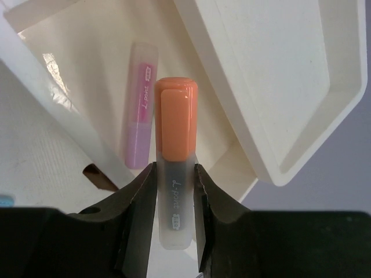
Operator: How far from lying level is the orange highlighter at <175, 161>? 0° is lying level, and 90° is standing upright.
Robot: 9 degrees.
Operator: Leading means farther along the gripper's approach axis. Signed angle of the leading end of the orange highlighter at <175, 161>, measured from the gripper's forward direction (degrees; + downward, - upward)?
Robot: -62
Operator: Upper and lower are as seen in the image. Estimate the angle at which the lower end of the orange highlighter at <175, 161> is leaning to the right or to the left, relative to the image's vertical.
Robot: 0 degrees.
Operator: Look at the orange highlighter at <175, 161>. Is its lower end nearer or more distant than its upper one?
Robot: More distant.
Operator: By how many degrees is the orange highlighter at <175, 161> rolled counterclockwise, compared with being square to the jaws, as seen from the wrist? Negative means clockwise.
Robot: -1
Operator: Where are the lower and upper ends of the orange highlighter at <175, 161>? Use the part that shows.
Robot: <175, 249> and <175, 77>
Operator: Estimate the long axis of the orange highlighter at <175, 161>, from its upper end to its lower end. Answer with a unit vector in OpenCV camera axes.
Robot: (-0.02, 0.93, 0.37)
